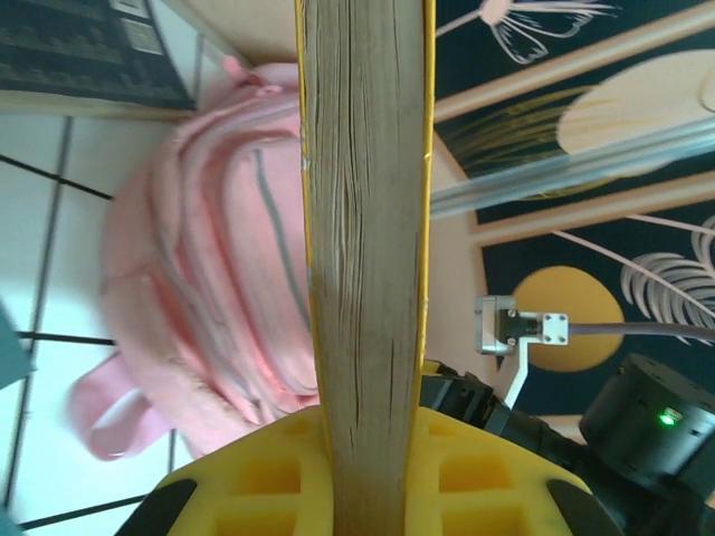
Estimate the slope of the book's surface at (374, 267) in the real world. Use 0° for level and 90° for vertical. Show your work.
Normal (right, down, forward): [-0.21, 0.15, -0.97]
Up: [0.86, -0.19, -0.48]
Result: 75 degrees.
